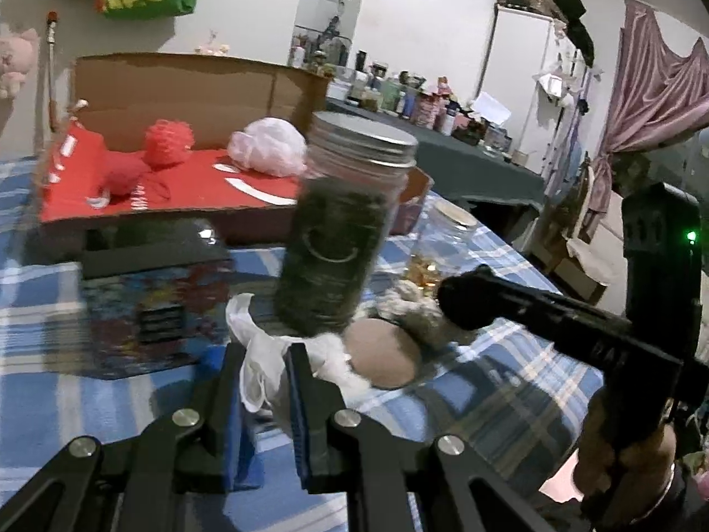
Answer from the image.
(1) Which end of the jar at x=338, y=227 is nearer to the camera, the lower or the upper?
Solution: the upper end
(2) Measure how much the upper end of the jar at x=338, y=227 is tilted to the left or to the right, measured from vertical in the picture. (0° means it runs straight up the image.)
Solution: to the right by 14 degrees
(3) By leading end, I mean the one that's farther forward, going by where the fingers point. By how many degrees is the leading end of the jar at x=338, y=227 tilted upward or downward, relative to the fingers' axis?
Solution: downward by 73 degrees
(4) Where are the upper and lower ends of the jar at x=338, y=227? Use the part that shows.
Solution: x=363, y=117 and x=309, y=336
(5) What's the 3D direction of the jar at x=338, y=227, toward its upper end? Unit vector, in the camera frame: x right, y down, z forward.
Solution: (0.26, -0.84, -0.48)
